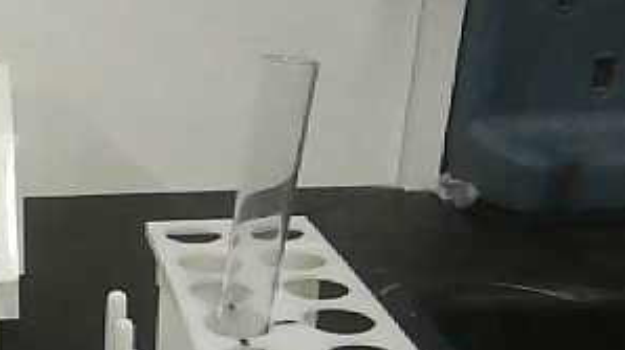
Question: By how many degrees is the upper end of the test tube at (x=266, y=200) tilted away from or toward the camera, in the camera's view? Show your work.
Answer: Ends: upper (x=294, y=57); lower (x=239, y=336)
Axis, lower to upper (right, down, forward): [0.18, -0.95, -0.24]
Result: 16° toward.

